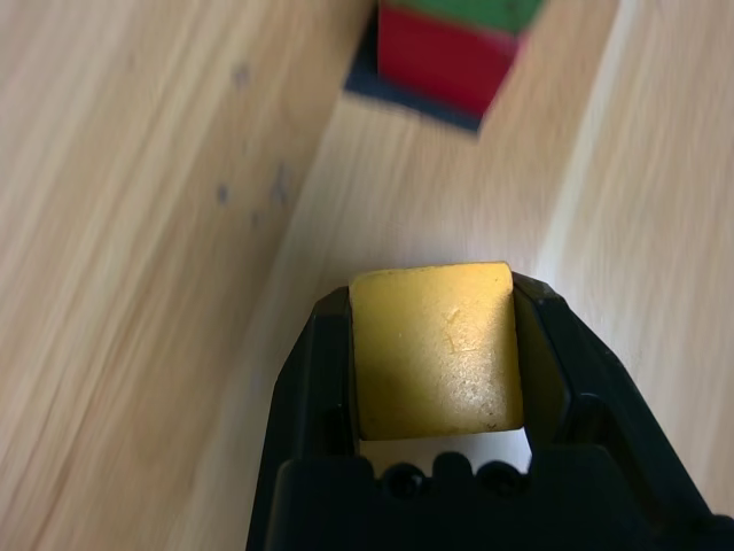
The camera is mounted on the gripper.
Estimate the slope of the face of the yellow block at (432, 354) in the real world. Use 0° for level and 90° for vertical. 4 degrees
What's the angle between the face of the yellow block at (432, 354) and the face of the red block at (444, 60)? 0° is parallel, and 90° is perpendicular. 88 degrees
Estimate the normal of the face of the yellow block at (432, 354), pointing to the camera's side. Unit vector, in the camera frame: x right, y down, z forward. x=-0.08, y=-0.15, z=-0.98
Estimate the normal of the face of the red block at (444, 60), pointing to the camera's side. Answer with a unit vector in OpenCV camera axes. x=-0.42, y=0.90, z=-0.14
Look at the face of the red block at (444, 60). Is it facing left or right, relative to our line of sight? left
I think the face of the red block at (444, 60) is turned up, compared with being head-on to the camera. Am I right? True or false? false
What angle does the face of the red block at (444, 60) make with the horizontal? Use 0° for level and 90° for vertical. 89 degrees
